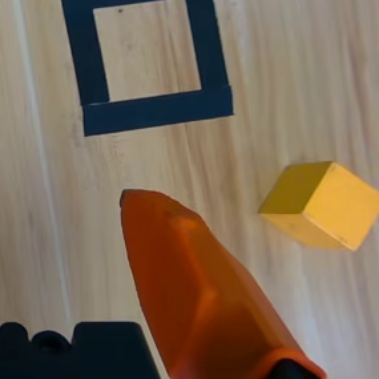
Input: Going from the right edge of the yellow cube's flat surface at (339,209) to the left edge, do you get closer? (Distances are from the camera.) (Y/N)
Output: Y
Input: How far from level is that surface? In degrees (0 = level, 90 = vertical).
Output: 1 deg
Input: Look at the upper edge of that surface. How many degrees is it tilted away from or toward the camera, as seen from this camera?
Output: 0 deg
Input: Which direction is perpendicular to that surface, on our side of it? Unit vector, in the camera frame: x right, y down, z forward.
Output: [0.47, -0.03, -0.88]
